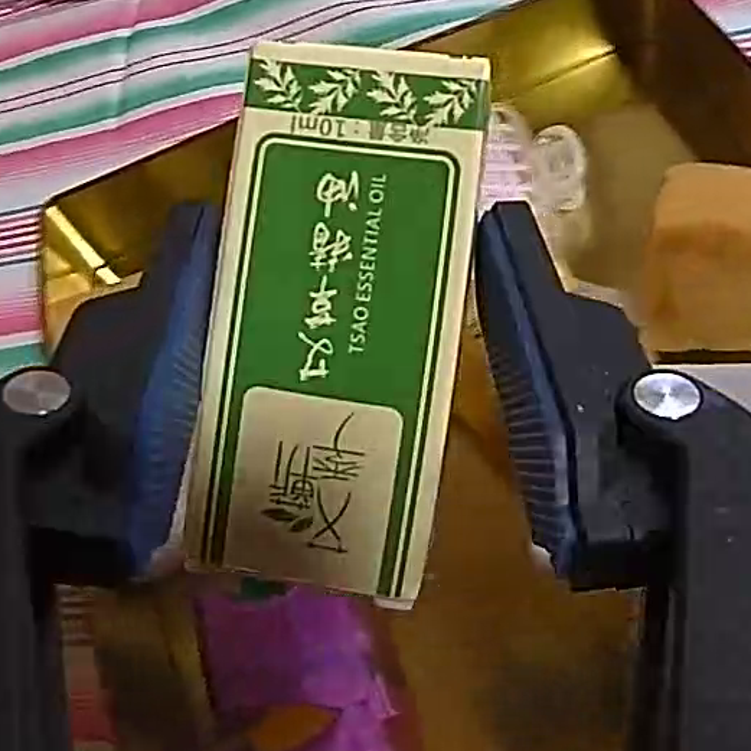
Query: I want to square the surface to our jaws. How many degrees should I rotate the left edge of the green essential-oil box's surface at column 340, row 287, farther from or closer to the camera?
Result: Turn it 9 degrees closer to the camera.
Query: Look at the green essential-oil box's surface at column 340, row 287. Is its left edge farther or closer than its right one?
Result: Farther.
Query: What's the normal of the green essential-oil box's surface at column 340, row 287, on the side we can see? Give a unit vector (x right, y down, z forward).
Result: [-0.12, 0.12, -0.99]
